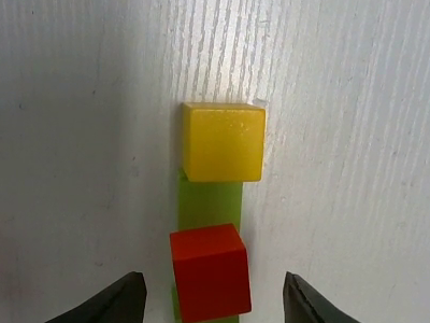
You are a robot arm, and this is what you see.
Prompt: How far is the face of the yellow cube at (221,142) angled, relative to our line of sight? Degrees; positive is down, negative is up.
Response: 8

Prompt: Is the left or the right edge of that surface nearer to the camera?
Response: Left.

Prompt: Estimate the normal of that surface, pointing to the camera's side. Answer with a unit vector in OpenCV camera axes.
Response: [0.16, 0.18, -0.97]

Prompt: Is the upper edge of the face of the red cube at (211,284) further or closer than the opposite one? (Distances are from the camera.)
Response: Closer.

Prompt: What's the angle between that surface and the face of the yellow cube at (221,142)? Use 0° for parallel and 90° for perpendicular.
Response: 1°.

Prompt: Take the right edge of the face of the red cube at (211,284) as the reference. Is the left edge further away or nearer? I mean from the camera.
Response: Nearer.

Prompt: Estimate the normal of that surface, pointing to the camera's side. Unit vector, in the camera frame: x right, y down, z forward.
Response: [0.16, 0.17, -0.97]

